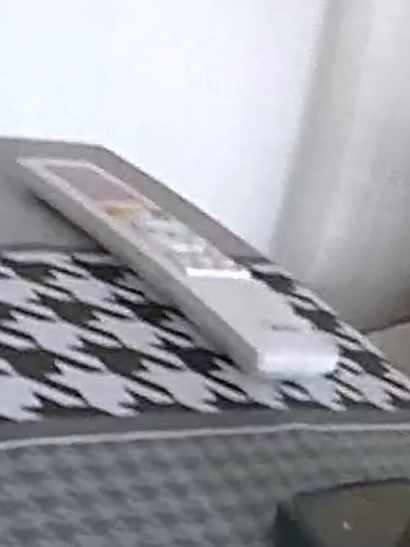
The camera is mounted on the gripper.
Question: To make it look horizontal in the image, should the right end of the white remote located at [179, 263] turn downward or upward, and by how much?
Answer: Turn it 38° upward.

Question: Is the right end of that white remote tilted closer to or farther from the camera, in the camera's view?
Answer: Closer to the camera.

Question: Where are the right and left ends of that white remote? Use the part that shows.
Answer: [321, 388] and [25, 154]

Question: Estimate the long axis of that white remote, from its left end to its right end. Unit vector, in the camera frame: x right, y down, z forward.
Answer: [0.61, 0.46, -0.64]

